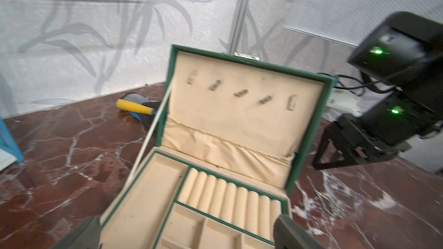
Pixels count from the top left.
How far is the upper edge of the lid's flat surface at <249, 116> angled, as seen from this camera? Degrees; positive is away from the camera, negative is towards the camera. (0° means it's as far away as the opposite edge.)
-9
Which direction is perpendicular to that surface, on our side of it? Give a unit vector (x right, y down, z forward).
(-0.09, 0.20, -0.98)
